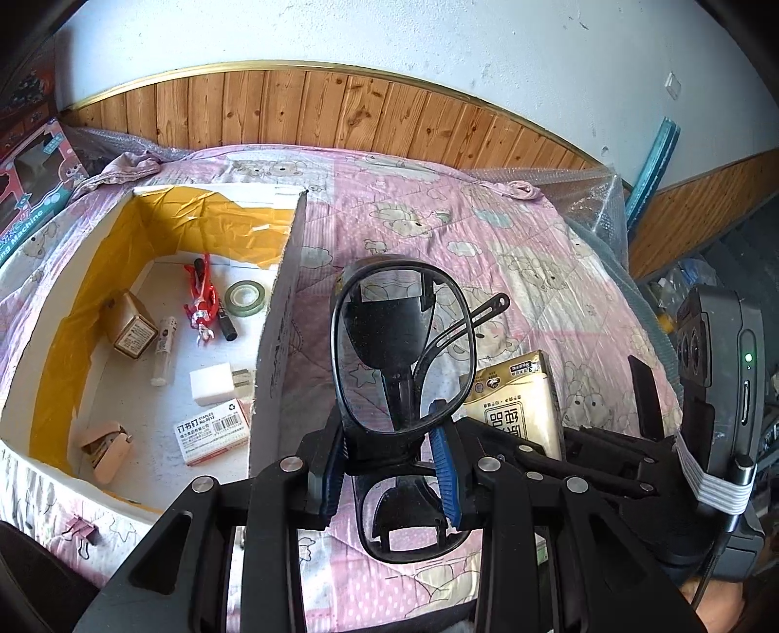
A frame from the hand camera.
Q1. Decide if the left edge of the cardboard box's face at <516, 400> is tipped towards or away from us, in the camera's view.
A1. Away

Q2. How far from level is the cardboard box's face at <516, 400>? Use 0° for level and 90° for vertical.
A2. 60°

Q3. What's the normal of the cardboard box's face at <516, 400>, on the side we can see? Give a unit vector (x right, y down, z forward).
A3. (-0.70, -0.31, -0.65)

